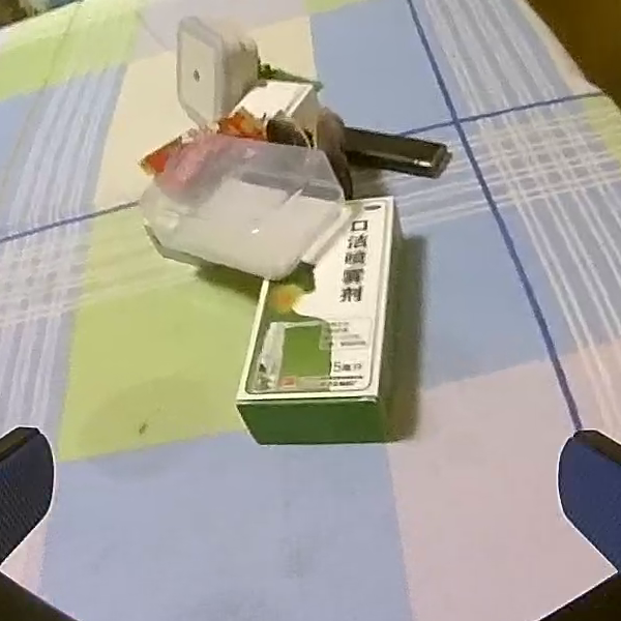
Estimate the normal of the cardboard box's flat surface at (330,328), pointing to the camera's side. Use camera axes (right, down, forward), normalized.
x=-0.24, y=-0.66, z=-0.72
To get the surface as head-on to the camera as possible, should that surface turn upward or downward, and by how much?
turn it down by 41 degrees
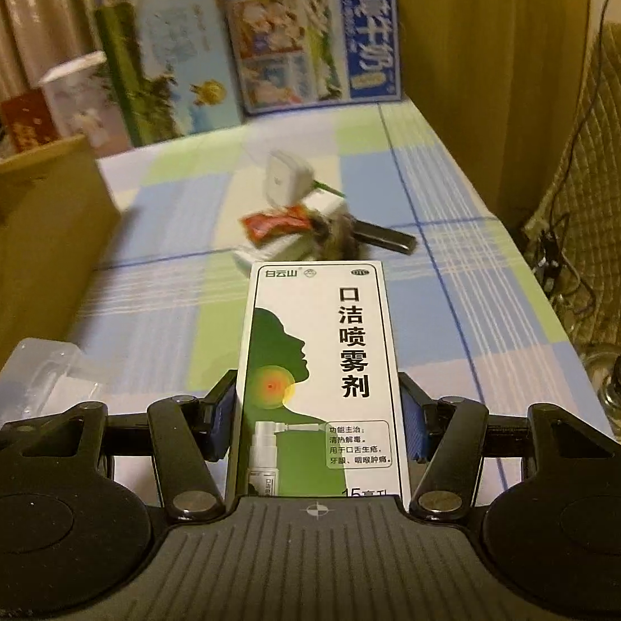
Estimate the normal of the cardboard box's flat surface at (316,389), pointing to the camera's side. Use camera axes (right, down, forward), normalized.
x=-0.04, y=-0.64, z=-0.77
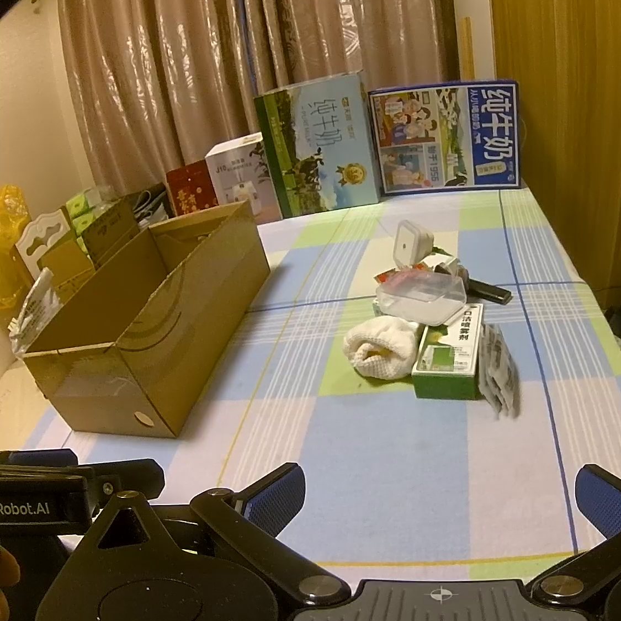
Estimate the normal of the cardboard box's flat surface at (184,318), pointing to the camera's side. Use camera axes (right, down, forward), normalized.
x=0.93, y=-0.06, z=-0.36
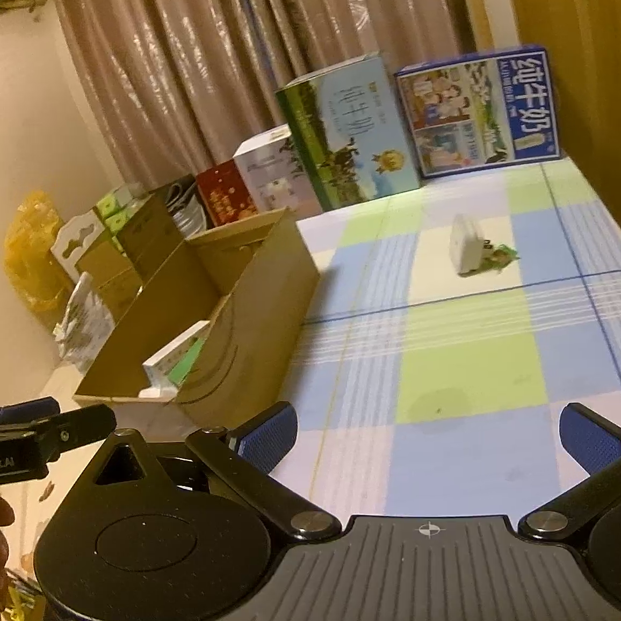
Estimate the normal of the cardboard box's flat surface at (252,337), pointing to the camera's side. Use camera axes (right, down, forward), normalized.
x=0.88, y=-0.12, z=-0.45
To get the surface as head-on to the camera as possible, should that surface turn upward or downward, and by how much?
turn it down by 9 degrees
